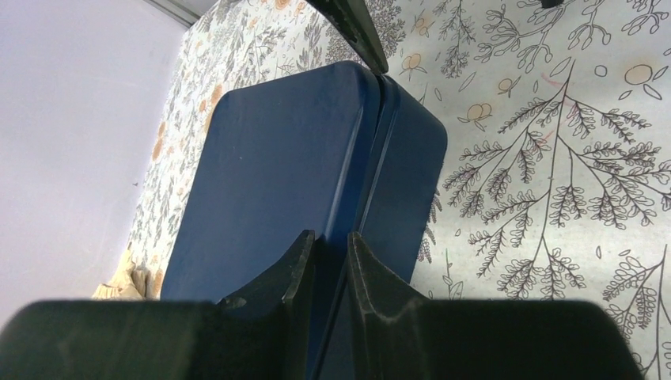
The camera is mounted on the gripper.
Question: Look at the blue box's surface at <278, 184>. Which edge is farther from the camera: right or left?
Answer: Left

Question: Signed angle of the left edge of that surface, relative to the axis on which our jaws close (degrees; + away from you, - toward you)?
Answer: 46

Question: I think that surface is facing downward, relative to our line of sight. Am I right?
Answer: No

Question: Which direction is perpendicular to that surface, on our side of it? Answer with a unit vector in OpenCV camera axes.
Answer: [-0.72, -0.24, -0.65]

